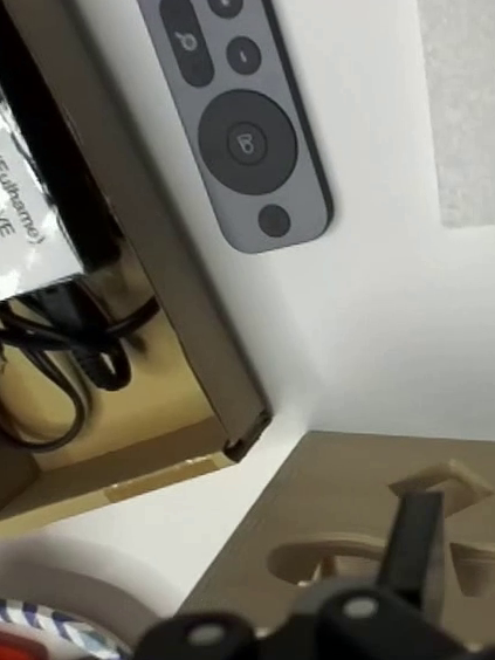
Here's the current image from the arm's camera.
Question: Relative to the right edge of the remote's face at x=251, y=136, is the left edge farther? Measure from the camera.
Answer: Yep

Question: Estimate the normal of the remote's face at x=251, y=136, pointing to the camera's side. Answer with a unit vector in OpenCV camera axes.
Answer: [-0.34, 0.31, -0.89]

